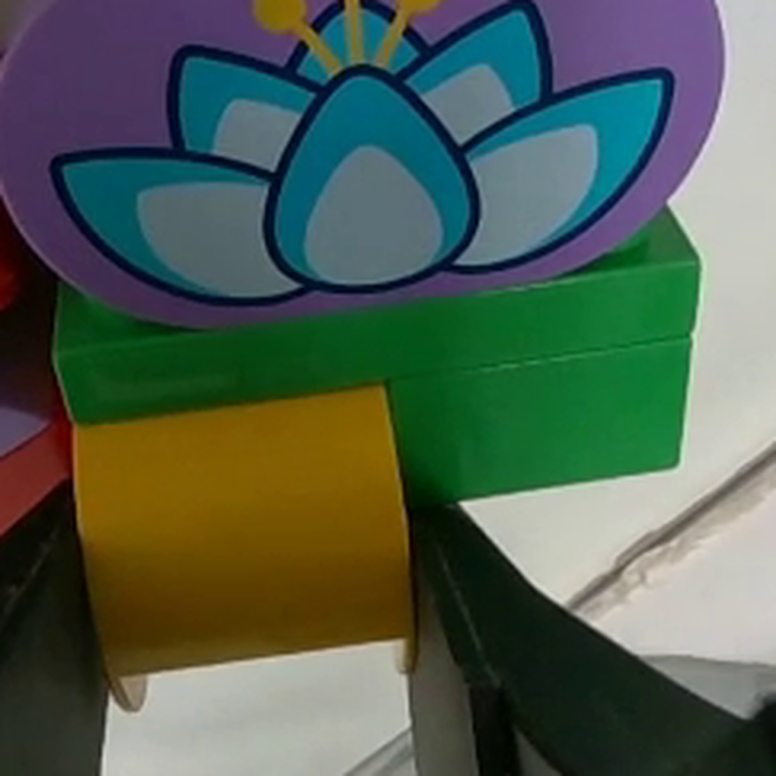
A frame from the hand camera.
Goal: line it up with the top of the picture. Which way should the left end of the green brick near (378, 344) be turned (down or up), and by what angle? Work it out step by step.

Ends: left (59, 388); right (703, 299)
Result: Turn it 8° up.

